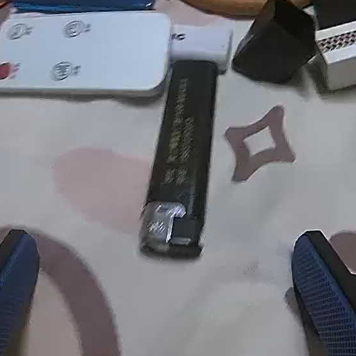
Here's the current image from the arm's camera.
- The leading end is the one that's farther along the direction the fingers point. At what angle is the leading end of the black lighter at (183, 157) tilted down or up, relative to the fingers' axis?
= up by 41 degrees
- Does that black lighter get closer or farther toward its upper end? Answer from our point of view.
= farther
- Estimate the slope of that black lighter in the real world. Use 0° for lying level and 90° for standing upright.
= 1 degree
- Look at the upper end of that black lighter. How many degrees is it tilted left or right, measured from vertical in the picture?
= right by 7 degrees
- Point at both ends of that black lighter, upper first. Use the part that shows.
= (194, 58) and (170, 256)
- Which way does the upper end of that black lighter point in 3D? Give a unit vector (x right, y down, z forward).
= x=0.11, y=-0.88, z=0.46
